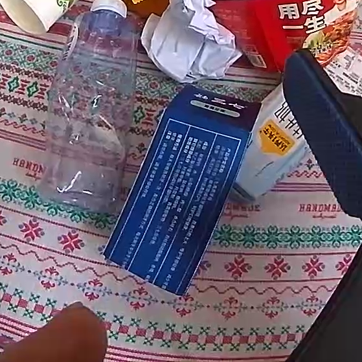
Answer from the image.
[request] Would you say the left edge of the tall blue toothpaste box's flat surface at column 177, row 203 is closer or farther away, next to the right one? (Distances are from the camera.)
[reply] farther away
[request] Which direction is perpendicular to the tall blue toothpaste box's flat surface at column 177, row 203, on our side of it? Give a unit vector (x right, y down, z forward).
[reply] [-0.16, -0.01, -0.99]
